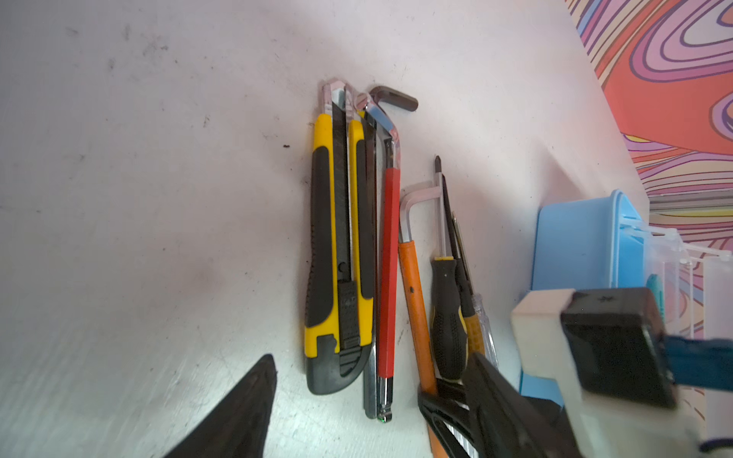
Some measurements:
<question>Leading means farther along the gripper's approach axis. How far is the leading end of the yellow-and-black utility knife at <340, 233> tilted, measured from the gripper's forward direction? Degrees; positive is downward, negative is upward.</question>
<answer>-59</answer>
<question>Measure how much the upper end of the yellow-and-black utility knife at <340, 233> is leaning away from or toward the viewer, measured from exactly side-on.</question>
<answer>away by 4°</answer>
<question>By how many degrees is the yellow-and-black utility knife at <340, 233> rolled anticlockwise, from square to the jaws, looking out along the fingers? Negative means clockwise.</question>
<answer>1</answer>
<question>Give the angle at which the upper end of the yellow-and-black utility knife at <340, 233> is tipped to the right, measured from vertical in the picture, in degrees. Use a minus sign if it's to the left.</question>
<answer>0</answer>
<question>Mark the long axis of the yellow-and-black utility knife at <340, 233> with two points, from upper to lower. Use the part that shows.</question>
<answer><339, 80> and <341, 393></answer>
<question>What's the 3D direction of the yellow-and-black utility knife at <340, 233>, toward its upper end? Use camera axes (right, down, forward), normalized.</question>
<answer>x=-0.01, y=-1.00, z=0.07</answer>
